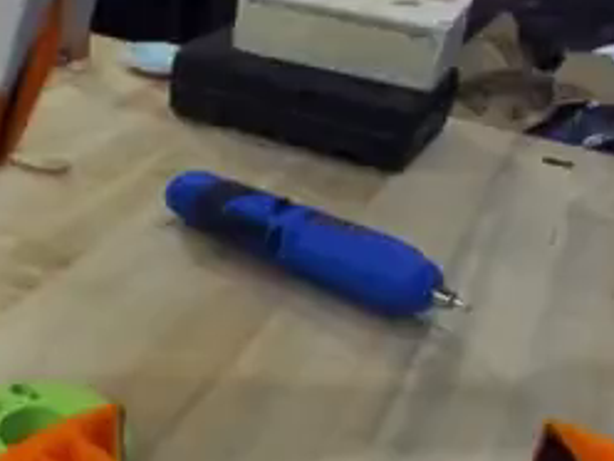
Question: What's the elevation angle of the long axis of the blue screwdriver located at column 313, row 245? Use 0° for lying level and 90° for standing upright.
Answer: 2 deg

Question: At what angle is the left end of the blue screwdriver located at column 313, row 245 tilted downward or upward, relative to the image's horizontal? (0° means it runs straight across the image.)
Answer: up by 22 deg

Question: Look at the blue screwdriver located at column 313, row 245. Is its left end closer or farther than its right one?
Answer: farther

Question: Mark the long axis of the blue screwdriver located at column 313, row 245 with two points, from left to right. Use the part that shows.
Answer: column 167, row 187 and column 466, row 307

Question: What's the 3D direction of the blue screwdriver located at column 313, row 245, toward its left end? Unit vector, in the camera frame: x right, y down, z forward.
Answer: x=-0.82, y=-0.34, z=0.46

